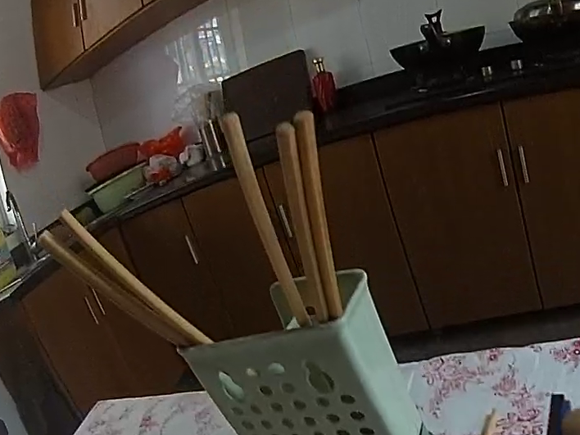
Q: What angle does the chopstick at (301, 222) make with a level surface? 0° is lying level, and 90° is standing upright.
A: 61°
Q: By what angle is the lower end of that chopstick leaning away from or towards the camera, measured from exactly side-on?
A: away from the camera by 44°
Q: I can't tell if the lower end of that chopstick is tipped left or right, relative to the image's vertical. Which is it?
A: right
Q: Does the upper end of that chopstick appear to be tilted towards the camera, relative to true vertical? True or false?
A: true
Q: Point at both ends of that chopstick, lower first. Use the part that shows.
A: (324, 321) and (284, 122)
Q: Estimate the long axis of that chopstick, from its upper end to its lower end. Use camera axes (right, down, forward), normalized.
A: [0.18, 0.74, 0.65]
